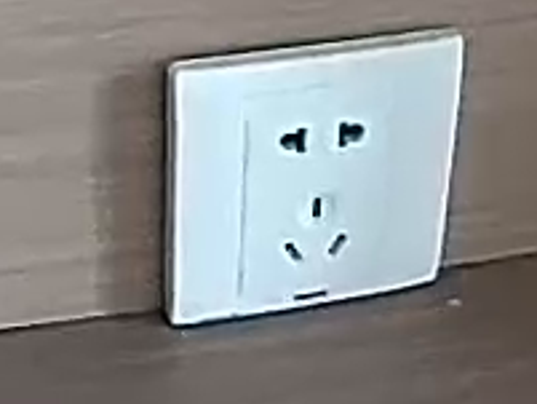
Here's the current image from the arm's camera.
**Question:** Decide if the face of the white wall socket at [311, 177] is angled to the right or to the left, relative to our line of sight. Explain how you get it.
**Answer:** Normal (right, down, forward): [0.31, 0.52, -0.80]
Result: To the right

